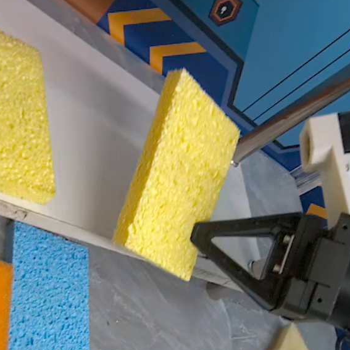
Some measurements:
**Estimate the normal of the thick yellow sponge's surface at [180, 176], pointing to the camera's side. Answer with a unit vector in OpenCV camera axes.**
[0.71, 0.01, -0.71]

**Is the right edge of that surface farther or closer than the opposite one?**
Farther

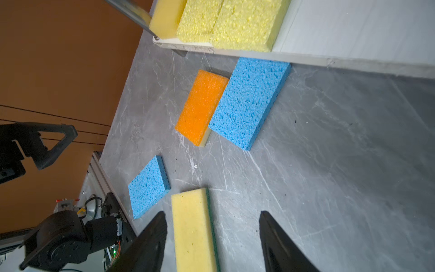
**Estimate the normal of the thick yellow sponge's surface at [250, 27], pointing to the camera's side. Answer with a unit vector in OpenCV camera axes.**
[-0.57, -0.15, -0.81]

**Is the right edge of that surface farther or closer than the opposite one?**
Closer

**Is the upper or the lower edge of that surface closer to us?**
Lower

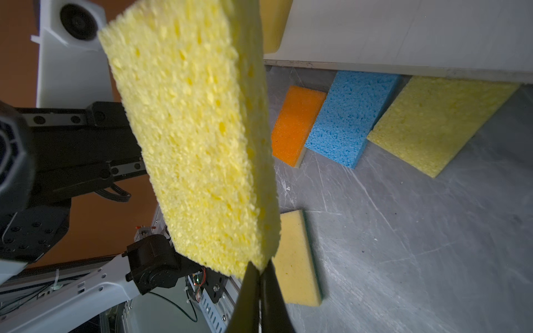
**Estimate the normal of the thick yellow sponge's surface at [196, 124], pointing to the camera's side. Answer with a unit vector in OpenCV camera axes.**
[-0.50, 0.42, -0.76]

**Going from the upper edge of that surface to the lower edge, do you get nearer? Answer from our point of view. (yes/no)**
No

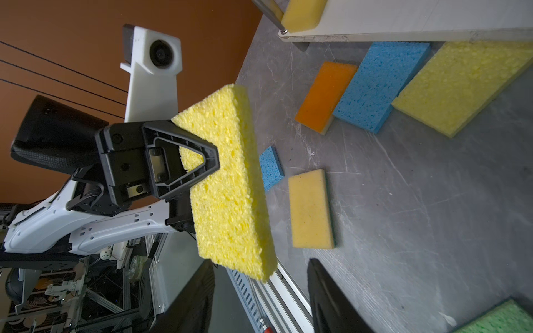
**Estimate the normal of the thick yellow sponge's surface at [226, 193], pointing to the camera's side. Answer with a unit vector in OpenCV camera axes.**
[-0.59, 0.21, -0.78]

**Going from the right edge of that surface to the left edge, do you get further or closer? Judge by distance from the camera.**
Further

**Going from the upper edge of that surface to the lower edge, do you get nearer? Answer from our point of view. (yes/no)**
No

